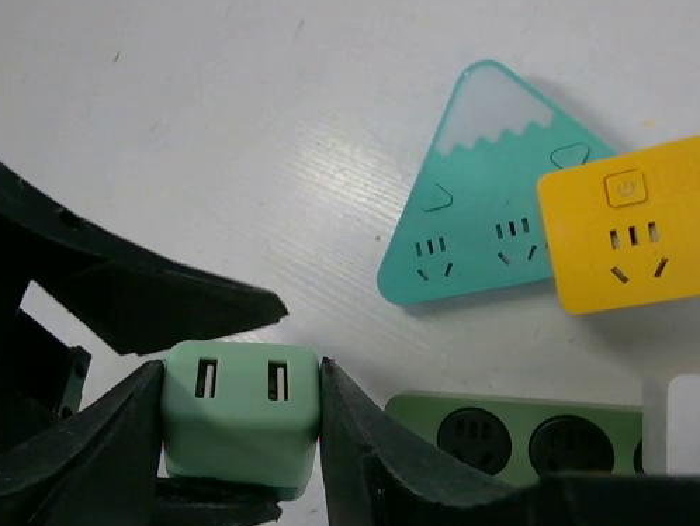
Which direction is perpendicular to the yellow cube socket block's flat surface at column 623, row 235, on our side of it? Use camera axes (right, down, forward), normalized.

(-0.27, 0.11, -0.96)

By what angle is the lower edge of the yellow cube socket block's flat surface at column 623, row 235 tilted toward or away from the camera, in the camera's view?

Away by 4 degrees

